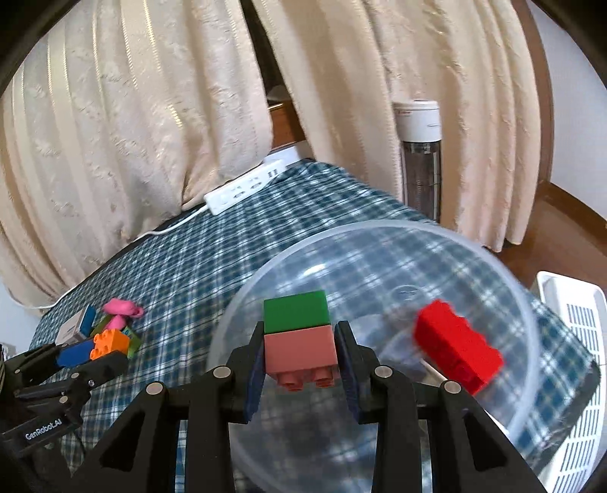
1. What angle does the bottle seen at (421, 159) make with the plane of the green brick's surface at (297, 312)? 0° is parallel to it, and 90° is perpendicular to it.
78 deg
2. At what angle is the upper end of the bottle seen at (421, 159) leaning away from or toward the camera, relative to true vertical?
9 deg toward
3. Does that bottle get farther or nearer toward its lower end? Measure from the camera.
Farther
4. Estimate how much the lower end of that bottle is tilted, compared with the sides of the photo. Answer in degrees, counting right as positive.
3
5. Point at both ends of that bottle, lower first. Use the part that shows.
(422, 220) and (415, 99)
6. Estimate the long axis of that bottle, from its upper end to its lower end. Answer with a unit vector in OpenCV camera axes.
[0.32, 0.67, 0.67]
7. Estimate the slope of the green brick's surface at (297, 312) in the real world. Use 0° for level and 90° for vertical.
13 deg
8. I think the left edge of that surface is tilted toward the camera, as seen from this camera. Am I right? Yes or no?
No
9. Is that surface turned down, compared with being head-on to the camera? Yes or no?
No
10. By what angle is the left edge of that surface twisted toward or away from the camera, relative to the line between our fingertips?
7 deg away
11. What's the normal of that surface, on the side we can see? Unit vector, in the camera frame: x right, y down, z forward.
[-0.12, -0.70, -0.71]
